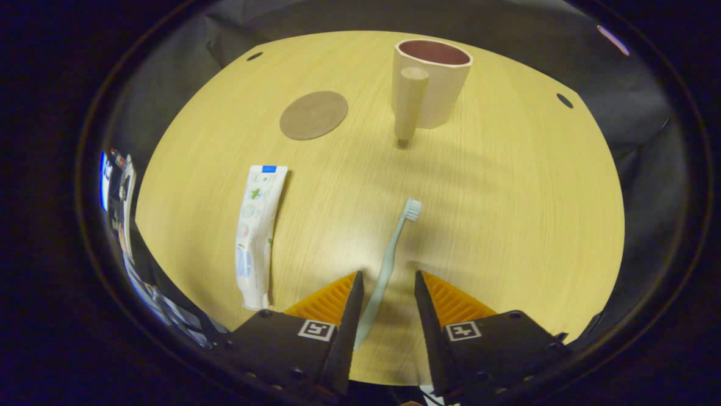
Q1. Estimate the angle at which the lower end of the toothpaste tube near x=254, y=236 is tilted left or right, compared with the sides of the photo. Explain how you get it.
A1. Ends: lower x=254, y=310; upper x=271, y=162
Result: Left by 6°.

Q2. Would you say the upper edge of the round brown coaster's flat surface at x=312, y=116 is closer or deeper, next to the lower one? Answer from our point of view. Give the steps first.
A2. Normal (right, down, forward): [-0.11, -0.25, -0.96]
Result: Deeper.

